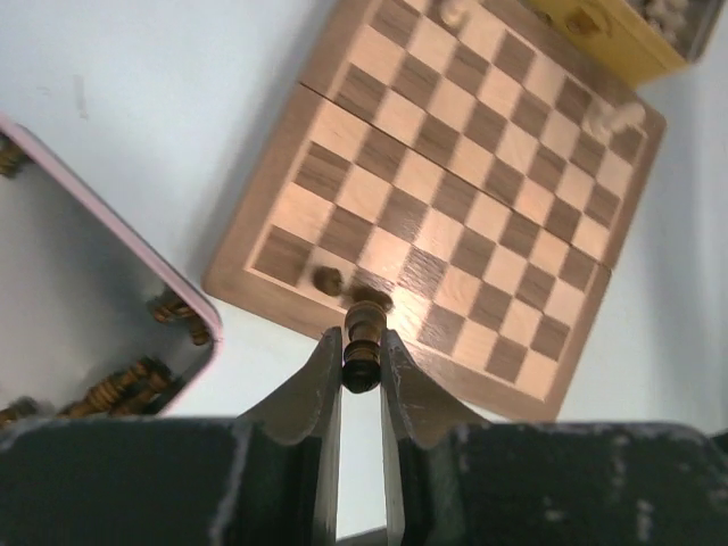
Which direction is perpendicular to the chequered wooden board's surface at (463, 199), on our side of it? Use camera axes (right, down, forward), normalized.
[0.31, 0.03, -0.95]

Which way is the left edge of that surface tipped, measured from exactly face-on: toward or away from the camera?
Toward the camera

